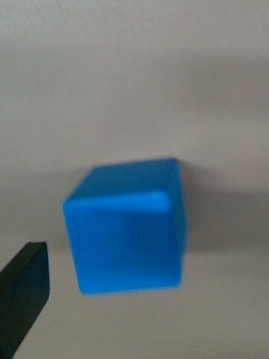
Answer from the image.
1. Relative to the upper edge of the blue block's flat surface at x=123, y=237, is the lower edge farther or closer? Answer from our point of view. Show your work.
Normal (right, down, forward): x=-0.14, y=0.34, z=-0.93
Result: farther
